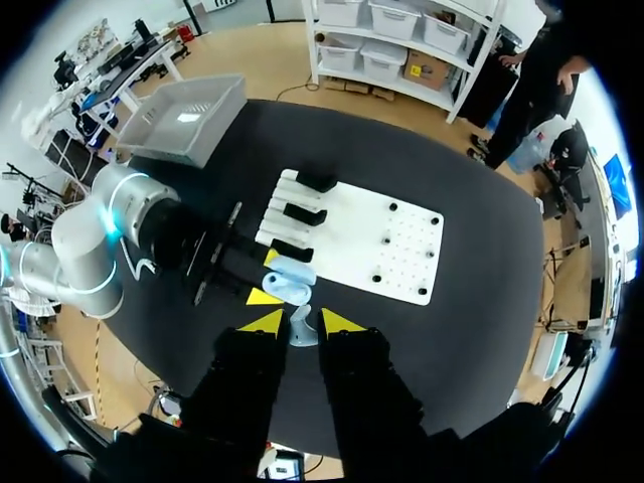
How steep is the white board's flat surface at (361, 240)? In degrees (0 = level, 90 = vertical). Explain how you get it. Normal (right, down, forward): (-0.03, -0.22, -0.98)
Up: (-0.02, -0.23, -0.97)
Result: 1°
